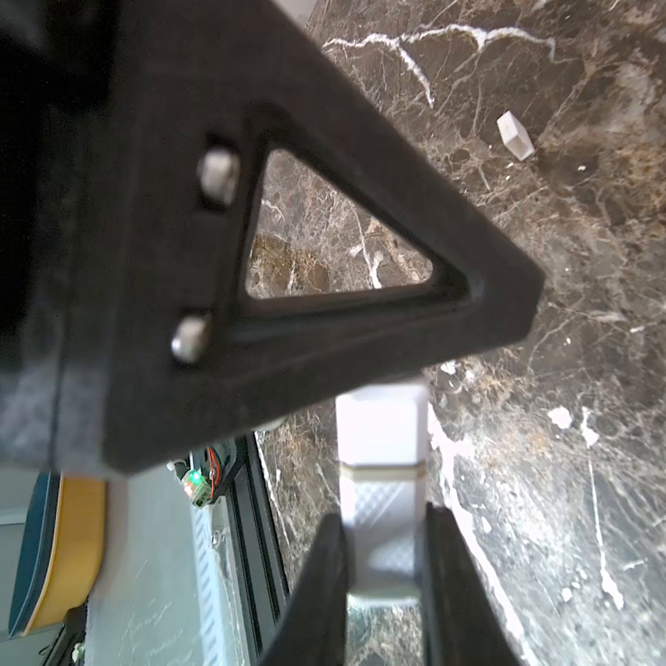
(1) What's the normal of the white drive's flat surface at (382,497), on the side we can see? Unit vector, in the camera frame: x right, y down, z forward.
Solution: [-0.12, 0.33, -0.94]
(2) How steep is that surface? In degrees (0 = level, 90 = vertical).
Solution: 55 degrees
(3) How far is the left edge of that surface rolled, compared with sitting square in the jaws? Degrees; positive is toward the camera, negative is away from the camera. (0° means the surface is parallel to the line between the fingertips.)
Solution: 0
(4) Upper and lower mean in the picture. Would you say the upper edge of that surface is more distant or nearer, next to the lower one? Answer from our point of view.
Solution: nearer
